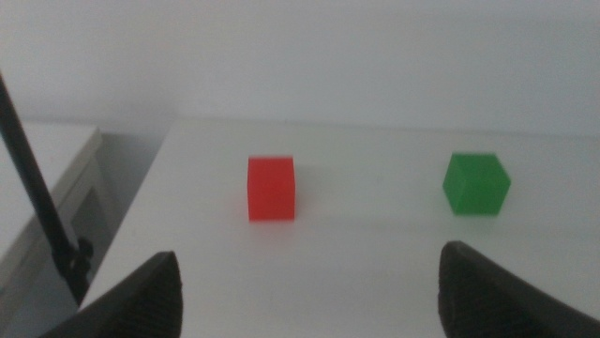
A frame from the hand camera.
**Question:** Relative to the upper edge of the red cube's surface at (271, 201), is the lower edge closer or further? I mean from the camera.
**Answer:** further

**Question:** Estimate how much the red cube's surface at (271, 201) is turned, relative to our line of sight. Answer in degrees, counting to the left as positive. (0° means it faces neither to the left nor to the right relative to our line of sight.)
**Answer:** -1

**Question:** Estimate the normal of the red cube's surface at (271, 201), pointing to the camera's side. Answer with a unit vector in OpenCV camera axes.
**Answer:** [0.07, 0.62, -0.78]

